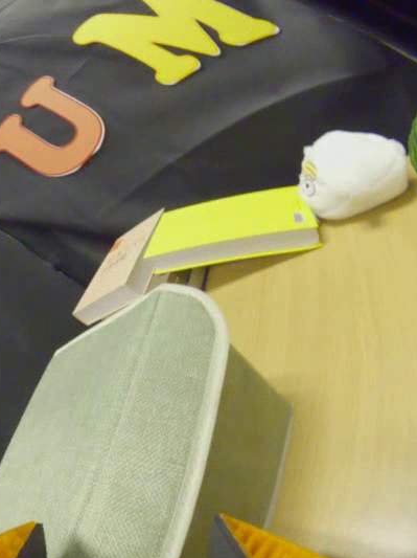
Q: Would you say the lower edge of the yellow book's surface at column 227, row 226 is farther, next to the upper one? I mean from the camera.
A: No.
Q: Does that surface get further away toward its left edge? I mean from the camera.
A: Yes.
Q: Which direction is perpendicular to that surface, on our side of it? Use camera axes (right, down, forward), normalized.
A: [-0.31, -0.74, -0.60]
